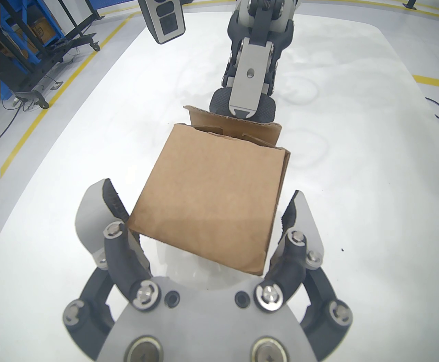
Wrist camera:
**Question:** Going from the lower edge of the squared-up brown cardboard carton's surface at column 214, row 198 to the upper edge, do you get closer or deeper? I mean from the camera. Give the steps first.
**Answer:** Normal (right, down, forward): (0.05, -0.46, -0.89)
Result: Deeper.

